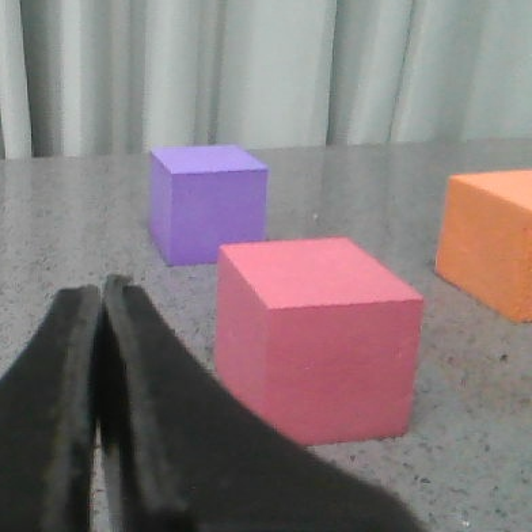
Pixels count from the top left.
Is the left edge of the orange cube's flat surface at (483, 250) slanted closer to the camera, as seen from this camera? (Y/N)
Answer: N
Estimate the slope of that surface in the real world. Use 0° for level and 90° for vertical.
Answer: 89°
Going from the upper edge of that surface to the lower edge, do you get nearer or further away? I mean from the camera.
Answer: further away
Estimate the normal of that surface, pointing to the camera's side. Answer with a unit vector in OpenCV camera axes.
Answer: (-0.92, 0.11, -0.39)
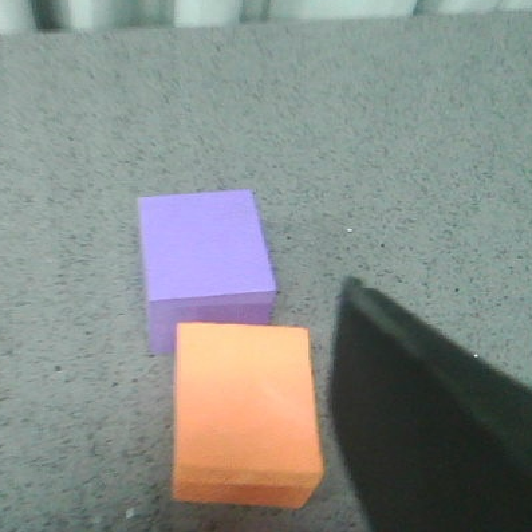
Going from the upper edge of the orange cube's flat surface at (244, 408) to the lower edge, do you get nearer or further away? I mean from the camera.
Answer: nearer
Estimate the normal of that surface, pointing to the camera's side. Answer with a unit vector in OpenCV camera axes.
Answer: (0.12, -0.52, -0.85)
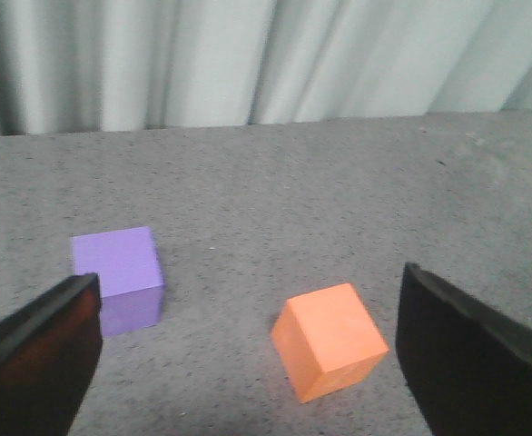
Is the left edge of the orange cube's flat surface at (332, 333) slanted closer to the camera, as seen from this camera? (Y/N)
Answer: Y
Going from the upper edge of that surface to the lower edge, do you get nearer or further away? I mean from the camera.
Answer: nearer
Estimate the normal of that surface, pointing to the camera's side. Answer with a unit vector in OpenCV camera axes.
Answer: (0.20, -0.67, -0.71)
